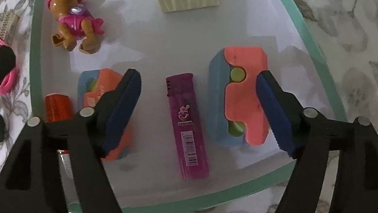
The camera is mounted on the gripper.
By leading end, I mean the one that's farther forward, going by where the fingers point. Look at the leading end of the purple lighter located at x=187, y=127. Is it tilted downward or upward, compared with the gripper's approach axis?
Upward
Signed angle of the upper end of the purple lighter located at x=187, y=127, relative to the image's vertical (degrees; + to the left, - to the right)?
9
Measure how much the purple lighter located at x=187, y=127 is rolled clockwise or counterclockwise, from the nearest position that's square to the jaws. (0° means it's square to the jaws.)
12° counterclockwise
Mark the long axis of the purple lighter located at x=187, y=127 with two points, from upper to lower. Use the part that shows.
x=179, y=74 and x=196, y=179
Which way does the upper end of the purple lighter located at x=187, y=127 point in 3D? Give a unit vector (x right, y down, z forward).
x=-0.14, y=-0.99, z=0.06
